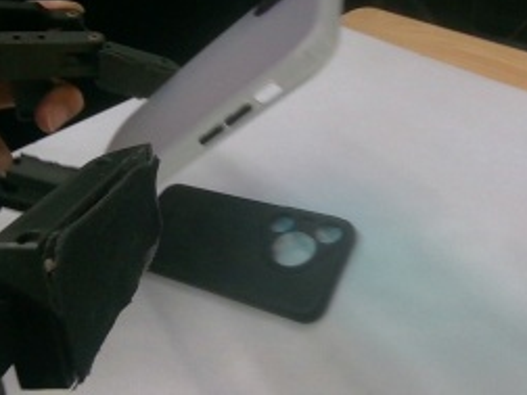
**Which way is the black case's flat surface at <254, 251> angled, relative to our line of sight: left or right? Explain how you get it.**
Normal (right, down, forward): x=-0.23, y=-0.70, z=-0.68
Result: left

